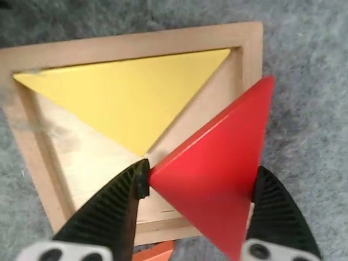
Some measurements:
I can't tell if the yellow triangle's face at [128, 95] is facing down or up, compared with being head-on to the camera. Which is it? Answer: Down.
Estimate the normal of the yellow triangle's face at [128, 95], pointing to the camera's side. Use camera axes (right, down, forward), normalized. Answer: [0.12, 0.36, -0.93]
